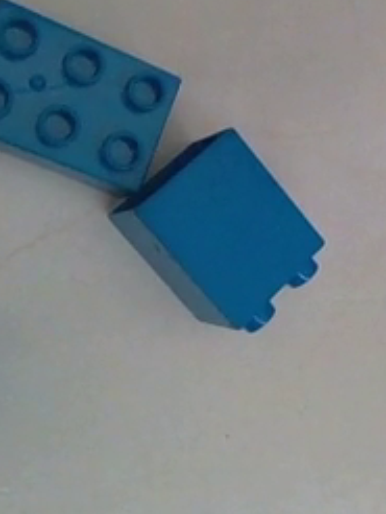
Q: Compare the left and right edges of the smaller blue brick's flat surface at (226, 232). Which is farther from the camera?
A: right
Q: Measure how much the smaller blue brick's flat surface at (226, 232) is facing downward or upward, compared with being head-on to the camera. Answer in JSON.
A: {"direction": "none", "degrees": 0}
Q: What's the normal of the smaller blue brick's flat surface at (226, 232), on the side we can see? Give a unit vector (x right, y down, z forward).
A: x=0.28, y=0.03, z=-0.96
